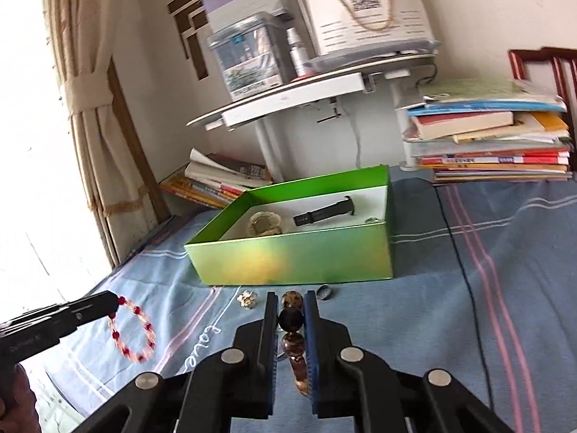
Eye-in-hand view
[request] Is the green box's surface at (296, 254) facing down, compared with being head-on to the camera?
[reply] yep
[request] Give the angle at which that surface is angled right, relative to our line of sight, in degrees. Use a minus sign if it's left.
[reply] -21
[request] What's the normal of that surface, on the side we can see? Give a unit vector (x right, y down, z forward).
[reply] (-0.31, 0.47, -0.82)
